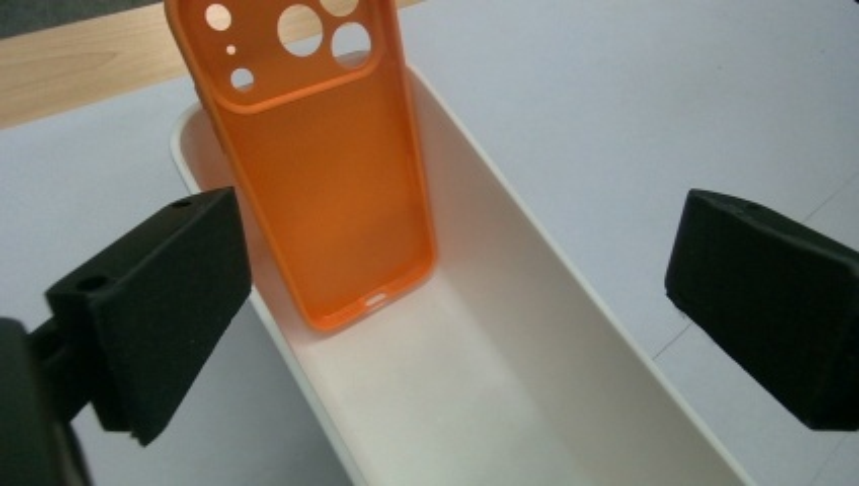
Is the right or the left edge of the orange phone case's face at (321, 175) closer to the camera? left
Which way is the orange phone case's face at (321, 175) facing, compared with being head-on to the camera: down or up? down
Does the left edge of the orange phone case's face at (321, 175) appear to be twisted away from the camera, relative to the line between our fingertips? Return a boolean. false
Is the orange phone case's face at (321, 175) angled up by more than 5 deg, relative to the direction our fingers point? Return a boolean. false
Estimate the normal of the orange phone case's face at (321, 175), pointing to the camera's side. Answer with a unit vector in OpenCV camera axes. [0.51, 0.45, -0.73]
